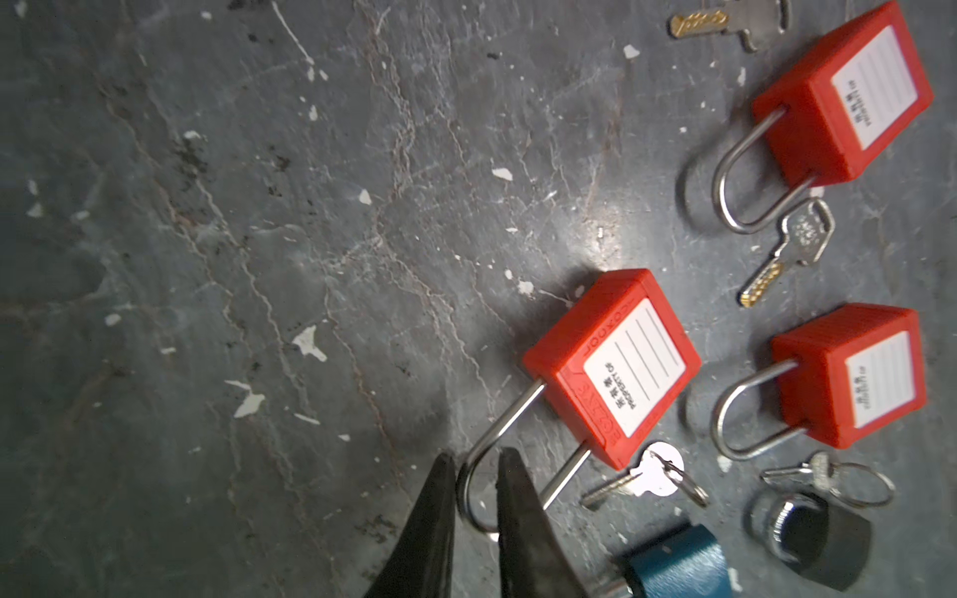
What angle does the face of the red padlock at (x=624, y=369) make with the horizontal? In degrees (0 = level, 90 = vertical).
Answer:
9 degrees
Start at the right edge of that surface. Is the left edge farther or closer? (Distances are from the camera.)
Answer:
closer
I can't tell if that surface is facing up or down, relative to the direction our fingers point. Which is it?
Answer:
up
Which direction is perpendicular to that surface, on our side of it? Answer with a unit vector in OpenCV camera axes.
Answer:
(0.31, 0.03, -0.95)
